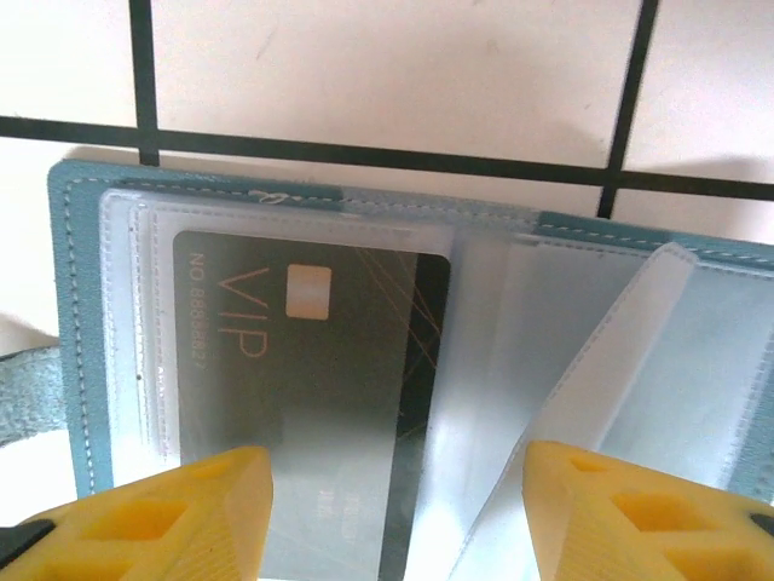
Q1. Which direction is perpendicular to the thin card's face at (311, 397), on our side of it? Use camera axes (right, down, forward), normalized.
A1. [0.00, 0.29, -0.96]

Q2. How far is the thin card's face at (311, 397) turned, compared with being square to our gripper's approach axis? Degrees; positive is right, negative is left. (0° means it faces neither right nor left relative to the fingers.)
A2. 1

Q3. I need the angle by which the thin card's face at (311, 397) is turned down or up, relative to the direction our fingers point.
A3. 9° up

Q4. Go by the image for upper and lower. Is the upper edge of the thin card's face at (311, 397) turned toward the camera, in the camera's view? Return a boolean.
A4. true

